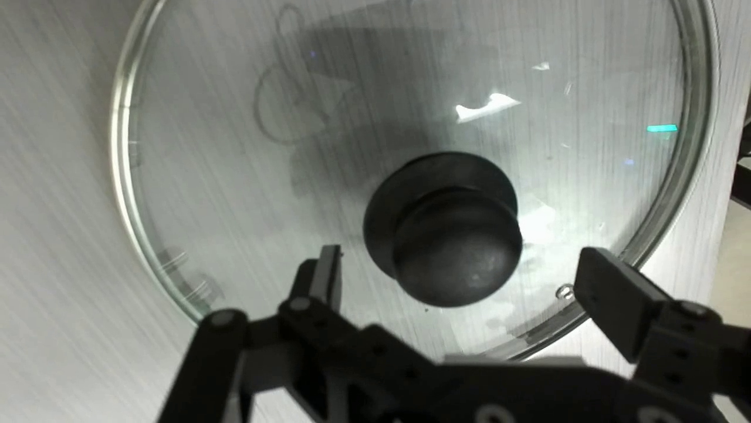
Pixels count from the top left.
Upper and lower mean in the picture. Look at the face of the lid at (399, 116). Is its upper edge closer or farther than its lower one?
closer
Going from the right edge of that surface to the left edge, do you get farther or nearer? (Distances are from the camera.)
nearer
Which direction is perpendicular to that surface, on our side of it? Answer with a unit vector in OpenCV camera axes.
(0.11, 0.45, -0.89)
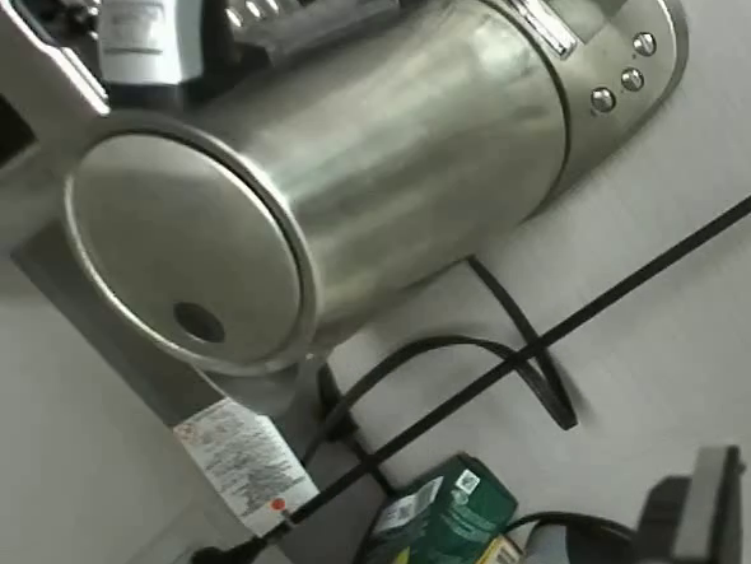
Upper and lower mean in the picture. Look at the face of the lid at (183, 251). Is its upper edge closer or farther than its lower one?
closer
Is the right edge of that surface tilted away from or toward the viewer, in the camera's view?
toward the viewer
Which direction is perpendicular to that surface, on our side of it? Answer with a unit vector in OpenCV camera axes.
(-0.50, 0.44, -0.74)
